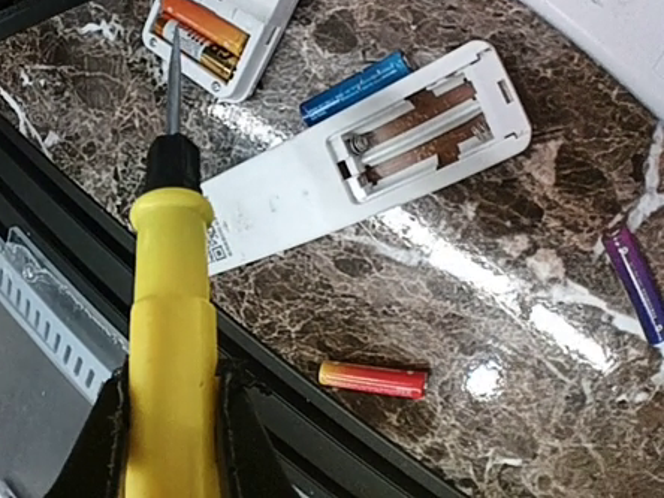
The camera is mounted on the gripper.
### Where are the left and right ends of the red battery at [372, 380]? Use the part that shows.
[319, 372] and [427, 385]

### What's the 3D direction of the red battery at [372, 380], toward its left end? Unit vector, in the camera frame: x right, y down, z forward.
(-0.93, -0.04, 0.37)

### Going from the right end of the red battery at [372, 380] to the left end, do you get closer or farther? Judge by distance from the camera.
Farther

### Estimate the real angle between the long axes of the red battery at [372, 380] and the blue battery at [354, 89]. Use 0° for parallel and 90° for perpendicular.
21°

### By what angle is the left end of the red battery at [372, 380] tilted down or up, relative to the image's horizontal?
Up by 7°

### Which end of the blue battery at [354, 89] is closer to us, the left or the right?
Right

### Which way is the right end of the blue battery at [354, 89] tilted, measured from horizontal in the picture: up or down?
Up

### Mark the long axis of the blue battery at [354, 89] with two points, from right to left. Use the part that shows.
[406, 59] and [302, 118]

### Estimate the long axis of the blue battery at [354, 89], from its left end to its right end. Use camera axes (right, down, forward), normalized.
(0.84, -0.31, -0.44)

